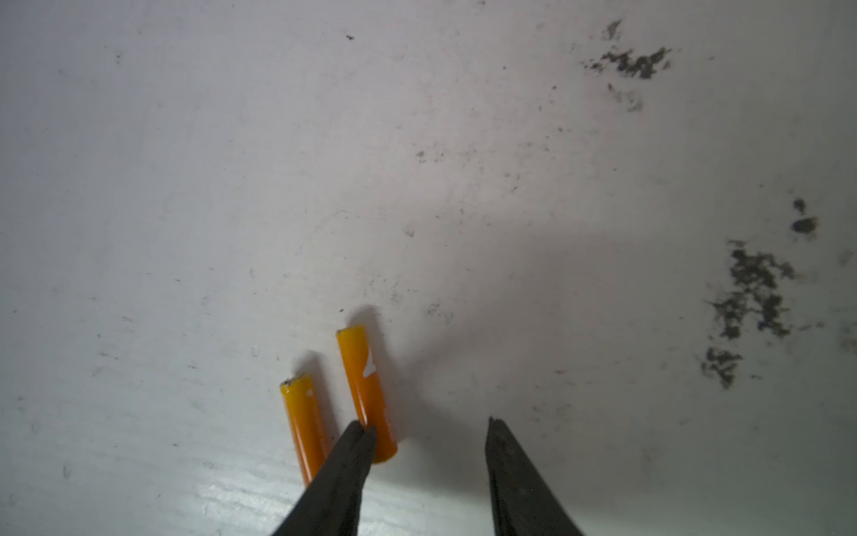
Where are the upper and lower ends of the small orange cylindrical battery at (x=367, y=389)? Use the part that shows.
(x=346, y=328) and (x=391, y=457)

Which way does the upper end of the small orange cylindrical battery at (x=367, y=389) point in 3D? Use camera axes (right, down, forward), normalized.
(-0.38, -0.92, 0.09)

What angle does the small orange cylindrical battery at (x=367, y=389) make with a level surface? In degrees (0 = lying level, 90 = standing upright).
1°

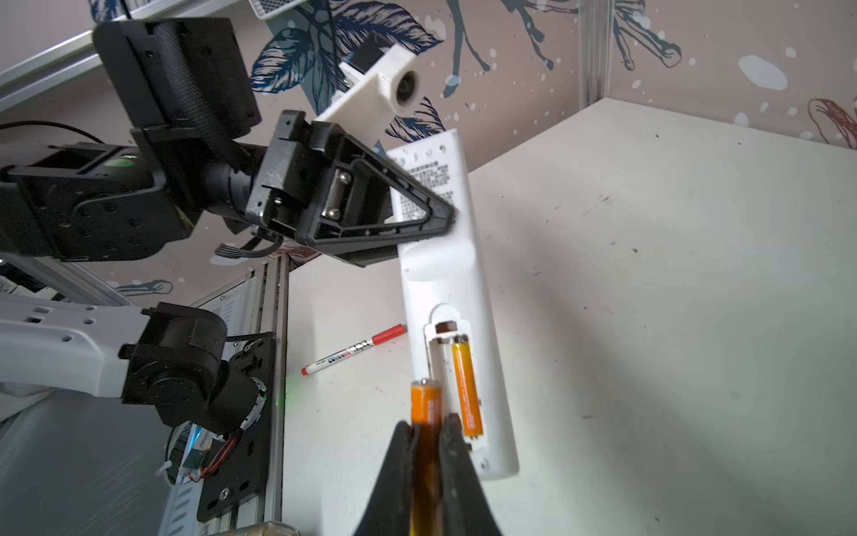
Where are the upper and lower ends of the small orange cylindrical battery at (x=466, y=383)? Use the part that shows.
(x=458, y=335) and (x=475, y=437)

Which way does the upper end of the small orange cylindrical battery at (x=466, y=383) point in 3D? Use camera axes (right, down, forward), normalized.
(-0.15, -0.96, 0.21)

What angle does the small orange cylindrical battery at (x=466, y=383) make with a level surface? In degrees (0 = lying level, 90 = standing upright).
35°

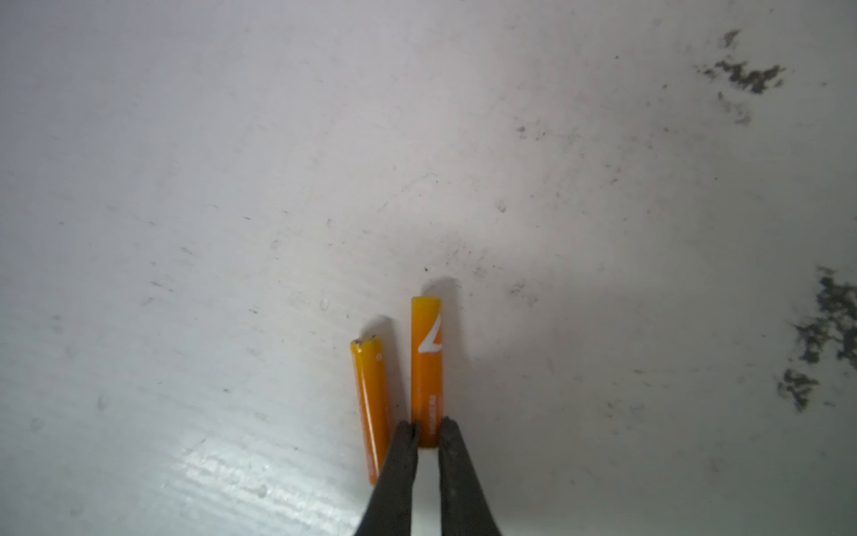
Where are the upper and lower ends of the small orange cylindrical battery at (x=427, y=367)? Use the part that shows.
(x=427, y=297) and (x=427, y=447)

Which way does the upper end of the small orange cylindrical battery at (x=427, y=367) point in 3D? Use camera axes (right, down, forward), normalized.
(0.00, -1.00, 0.05)

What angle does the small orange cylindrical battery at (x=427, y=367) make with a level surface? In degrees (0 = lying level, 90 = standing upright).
2°

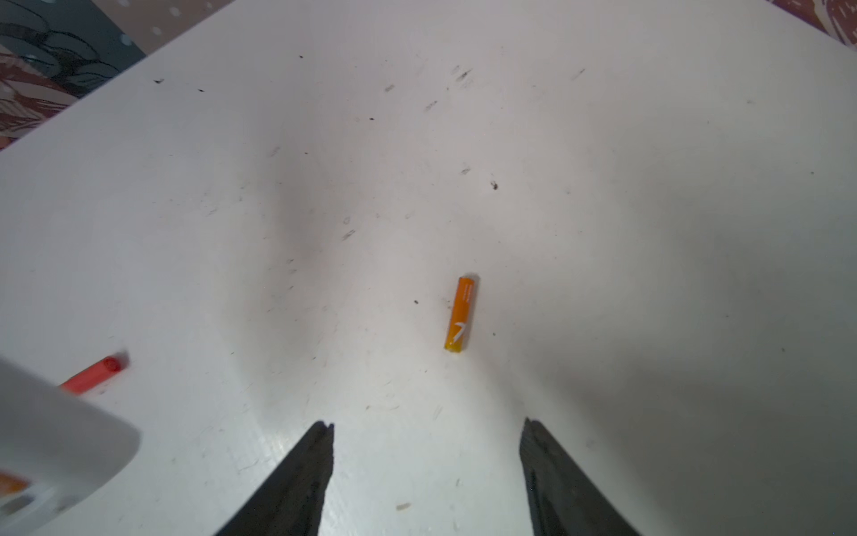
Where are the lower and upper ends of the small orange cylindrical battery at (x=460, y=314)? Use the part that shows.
(x=452, y=352) and (x=468, y=277)

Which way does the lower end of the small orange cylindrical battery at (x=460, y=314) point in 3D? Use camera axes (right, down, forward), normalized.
(-0.25, 0.93, -0.28)

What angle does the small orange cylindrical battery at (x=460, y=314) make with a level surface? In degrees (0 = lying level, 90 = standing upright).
1°

